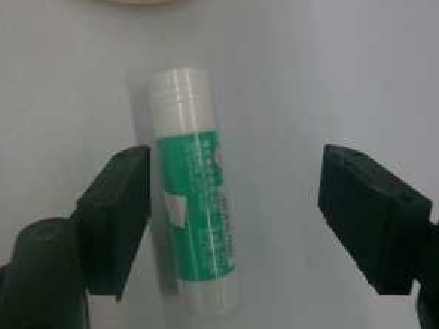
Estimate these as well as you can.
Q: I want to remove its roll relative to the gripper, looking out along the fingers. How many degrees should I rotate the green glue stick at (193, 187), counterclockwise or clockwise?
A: Turn it CW by 10°.
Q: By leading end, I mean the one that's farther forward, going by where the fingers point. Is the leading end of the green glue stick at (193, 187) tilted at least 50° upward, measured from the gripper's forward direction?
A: Yes.
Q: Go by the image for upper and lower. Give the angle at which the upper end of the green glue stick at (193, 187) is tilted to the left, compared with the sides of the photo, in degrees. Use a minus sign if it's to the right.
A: 9
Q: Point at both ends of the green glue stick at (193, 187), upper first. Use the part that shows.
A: (175, 70) and (213, 314)
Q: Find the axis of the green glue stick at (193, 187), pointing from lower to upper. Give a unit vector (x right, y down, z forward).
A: x=-0.15, y=-0.99, z=-0.05
